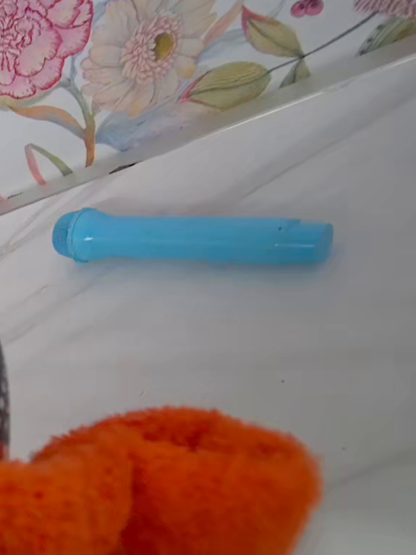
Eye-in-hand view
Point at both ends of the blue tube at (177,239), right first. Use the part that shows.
(332,244) and (52,235)
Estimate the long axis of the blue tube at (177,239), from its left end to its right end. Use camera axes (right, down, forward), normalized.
[0.91, 0.15, -0.40]
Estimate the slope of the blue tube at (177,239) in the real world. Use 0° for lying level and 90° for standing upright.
5 deg.
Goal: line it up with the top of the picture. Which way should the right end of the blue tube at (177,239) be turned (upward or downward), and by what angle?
Turn it upward by 2 deg.
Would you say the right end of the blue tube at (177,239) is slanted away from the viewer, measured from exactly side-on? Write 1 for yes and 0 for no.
0
